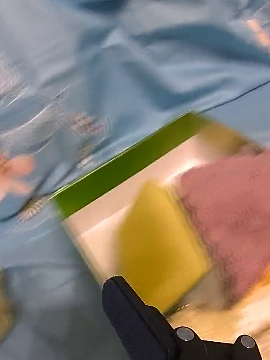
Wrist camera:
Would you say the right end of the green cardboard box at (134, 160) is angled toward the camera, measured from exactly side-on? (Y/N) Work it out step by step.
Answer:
Ends: right (208, 108); left (56, 209)
Axis, left to right (right, down, forward): x=0.79, y=-0.51, z=0.34
Result: N
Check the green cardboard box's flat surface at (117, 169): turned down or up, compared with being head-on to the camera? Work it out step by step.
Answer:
Normal (right, down, forward): x=0.59, y=0.45, z=-0.67
Result: Down
